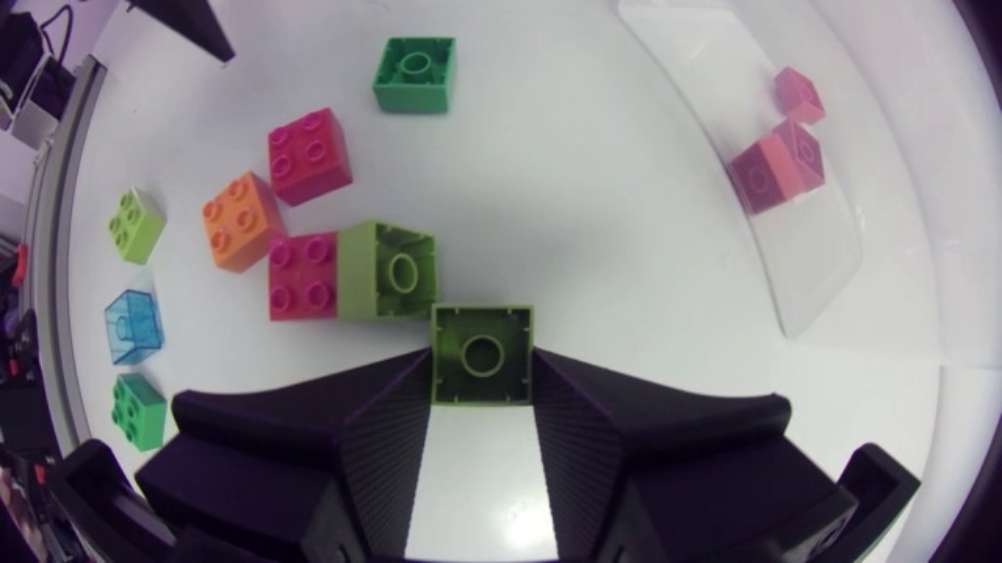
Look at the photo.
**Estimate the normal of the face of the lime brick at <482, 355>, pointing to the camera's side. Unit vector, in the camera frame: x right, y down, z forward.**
[0.03, -0.12, -0.99]

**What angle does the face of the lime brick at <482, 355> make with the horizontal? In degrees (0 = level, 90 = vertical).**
3 degrees

